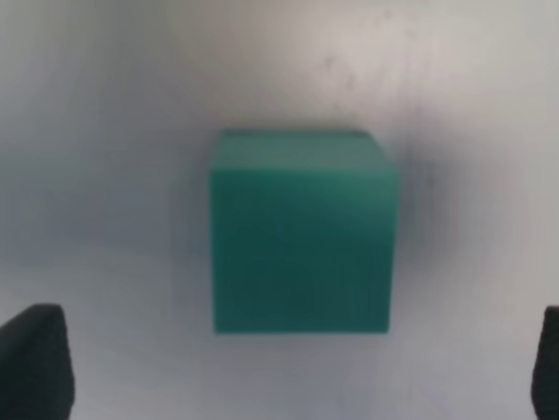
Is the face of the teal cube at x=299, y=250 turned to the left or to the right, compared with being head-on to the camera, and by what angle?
right by 4 degrees
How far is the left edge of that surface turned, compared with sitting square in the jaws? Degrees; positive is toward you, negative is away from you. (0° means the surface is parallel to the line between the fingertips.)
3
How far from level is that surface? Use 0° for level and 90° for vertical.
2 degrees
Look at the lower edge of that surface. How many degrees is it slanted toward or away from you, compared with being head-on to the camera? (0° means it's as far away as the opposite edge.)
away by 26 degrees
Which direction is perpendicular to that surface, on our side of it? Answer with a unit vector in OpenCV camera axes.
x=0.04, y=0.38, z=-0.93
